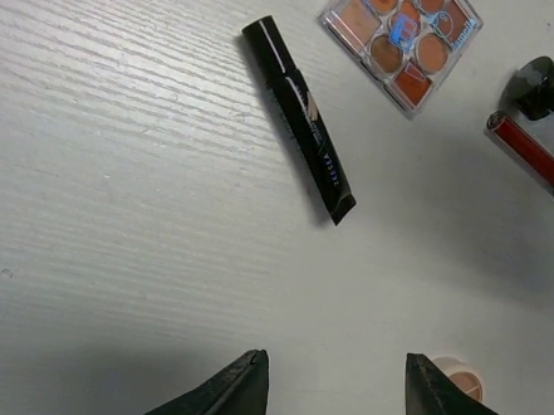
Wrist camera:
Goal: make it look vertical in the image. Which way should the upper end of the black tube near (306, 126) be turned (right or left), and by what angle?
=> turn it right by 26 deg
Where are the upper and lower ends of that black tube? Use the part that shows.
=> (255, 22) and (349, 217)
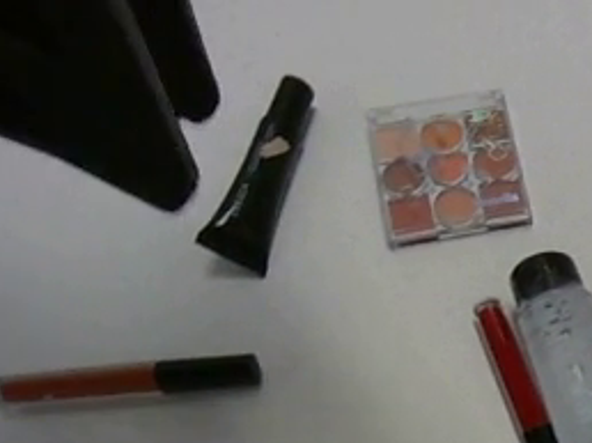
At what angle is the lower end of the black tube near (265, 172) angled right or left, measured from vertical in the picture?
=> left by 22 deg
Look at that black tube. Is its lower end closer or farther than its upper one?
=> closer
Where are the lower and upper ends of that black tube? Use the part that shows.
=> (229, 261) and (302, 80)
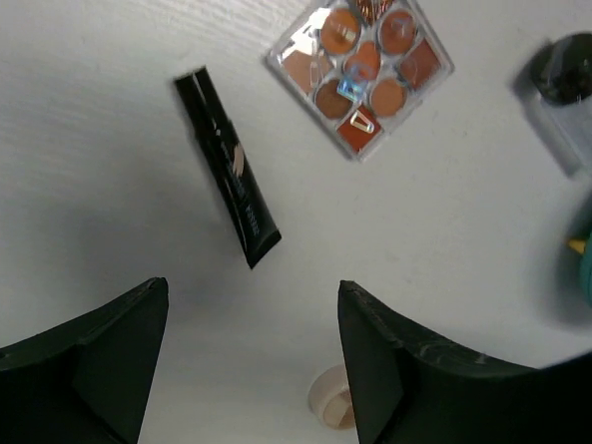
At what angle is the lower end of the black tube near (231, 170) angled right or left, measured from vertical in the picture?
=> right by 23 deg
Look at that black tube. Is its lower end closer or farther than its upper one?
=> farther
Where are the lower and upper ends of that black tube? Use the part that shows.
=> (270, 260) and (189, 73)
